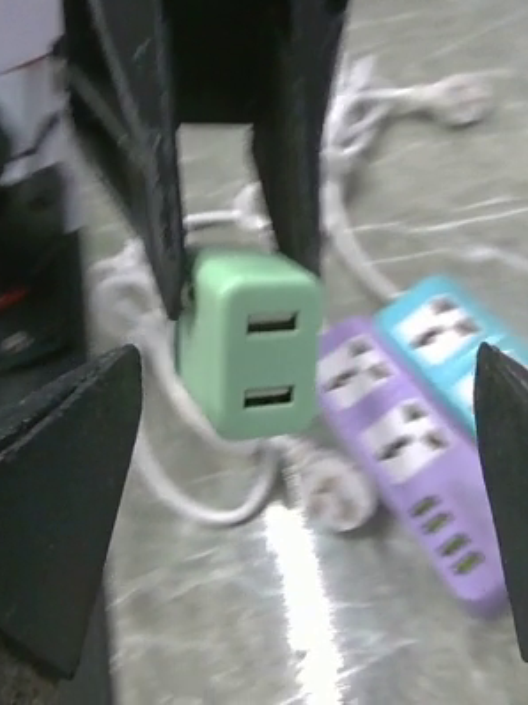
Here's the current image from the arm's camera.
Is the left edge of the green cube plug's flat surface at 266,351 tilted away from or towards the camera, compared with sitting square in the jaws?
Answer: Towards.
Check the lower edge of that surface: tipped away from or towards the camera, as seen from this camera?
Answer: Away.
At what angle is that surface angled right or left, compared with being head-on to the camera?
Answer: Right by 21°.
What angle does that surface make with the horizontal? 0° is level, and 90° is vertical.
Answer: 63°.
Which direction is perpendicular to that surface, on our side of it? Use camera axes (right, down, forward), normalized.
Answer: (0.33, 0.31, -0.89)
